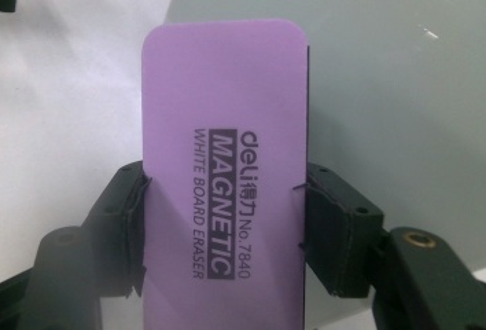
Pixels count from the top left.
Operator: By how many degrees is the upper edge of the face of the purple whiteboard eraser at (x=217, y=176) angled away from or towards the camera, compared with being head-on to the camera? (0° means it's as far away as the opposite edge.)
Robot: 3° towards the camera.
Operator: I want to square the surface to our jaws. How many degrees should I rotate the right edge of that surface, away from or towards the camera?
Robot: Turn it 8° away from the camera.
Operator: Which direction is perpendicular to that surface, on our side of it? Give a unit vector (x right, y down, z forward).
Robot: x=0.03, y=0.02, z=-1.00
